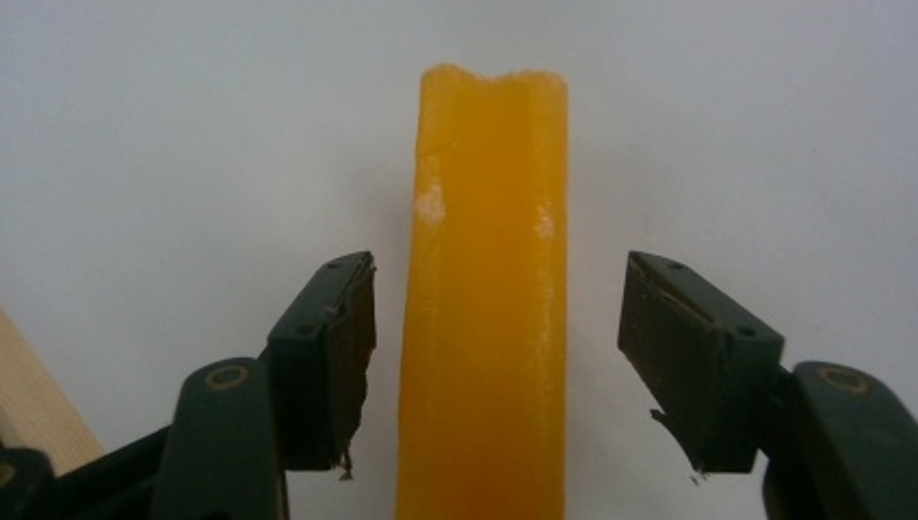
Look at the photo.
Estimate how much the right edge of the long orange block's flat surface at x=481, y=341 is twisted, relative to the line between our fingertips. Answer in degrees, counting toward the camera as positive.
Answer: 4
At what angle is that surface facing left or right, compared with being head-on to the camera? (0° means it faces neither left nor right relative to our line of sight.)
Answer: Left by 1 degree.
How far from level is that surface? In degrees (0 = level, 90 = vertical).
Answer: 2 degrees.
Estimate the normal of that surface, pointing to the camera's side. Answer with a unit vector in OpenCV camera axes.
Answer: x=-0.06, y=-0.14, z=-0.99
